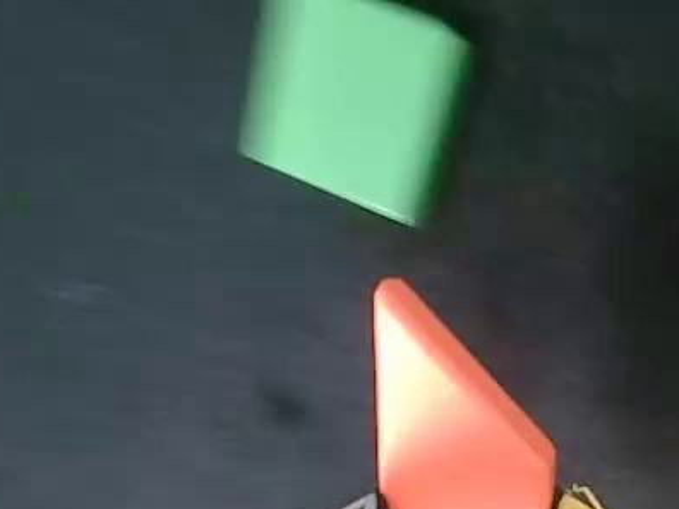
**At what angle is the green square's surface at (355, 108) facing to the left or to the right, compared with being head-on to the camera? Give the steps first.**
Normal (right, down, forward): x=-0.38, y=0.18, z=-0.91
Result: to the left by 21 deg

